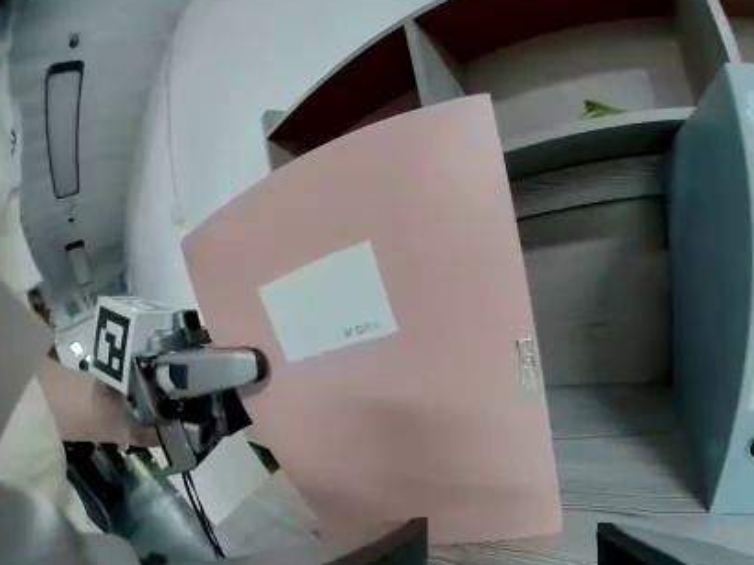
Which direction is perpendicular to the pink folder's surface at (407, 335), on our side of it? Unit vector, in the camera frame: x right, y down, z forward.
x=-0.43, y=0.13, z=-0.89

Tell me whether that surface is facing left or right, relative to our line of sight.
Left.

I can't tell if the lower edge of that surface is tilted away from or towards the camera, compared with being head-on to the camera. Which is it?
Away from the camera.

